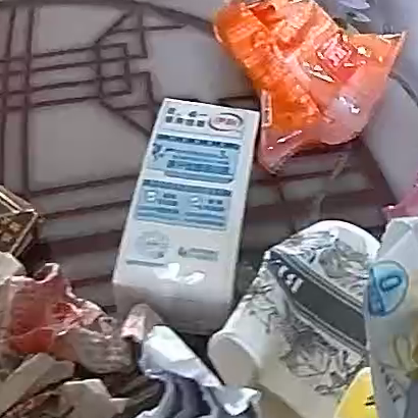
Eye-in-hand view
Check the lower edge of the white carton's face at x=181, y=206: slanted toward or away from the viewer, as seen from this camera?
Toward the viewer.

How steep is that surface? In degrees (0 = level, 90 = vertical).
1 deg.

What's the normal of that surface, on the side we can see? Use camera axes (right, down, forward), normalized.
x=0.02, y=-0.61, z=-0.79

